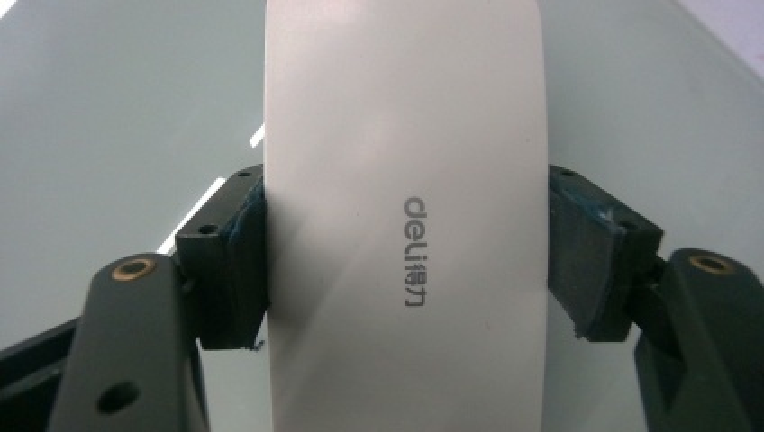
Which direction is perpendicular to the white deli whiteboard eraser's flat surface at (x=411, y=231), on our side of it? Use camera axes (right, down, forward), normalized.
x=0.05, y=0.06, z=-1.00
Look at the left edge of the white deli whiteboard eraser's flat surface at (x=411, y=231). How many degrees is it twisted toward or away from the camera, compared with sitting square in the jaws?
3 deg toward
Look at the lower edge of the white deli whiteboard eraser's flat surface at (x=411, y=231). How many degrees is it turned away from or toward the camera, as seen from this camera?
6 deg away
